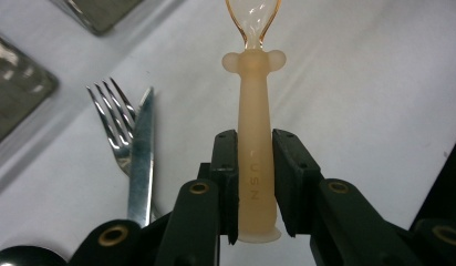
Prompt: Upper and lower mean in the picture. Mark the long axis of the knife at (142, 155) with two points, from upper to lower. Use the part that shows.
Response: (147, 87) and (138, 227)

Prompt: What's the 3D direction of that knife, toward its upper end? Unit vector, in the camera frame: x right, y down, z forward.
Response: [-0.04, -0.96, 0.29]

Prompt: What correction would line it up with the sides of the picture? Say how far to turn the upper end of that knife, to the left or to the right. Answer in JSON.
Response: {"turn": "left", "degrees": 4}

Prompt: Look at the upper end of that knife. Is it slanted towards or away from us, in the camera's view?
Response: away

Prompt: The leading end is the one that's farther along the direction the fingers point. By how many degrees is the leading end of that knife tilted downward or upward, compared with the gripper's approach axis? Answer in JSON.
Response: {"direction": "up", "degrees": 56}

